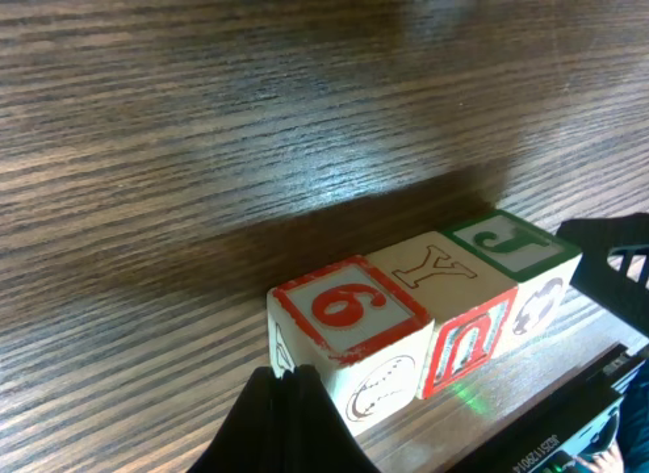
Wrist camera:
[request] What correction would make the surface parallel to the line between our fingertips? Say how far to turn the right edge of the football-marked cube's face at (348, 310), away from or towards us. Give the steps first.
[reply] Normal (right, down, forward): (0.03, -0.81, -0.59)
Line between the fingertips: (1.00, 0.01, 0.09)
Result: turn it 2° away from us
